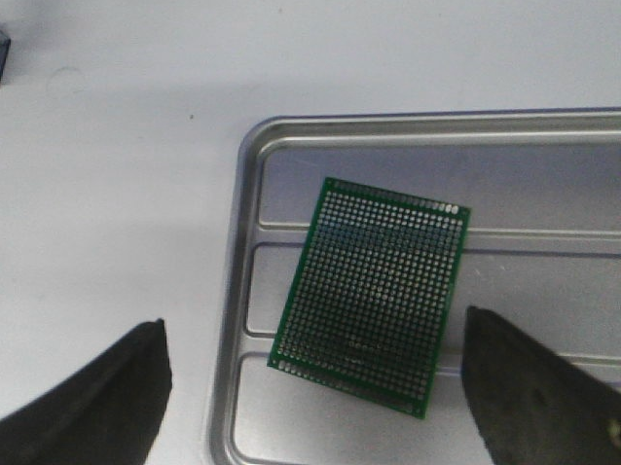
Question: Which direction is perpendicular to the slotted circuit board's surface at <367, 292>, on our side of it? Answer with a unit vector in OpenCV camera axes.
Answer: x=-0.16, y=-0.30, z=-0.94

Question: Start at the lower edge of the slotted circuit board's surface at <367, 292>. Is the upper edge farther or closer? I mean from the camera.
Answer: farther

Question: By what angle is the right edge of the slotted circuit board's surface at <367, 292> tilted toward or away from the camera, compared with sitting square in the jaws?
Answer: toward by 8 deg

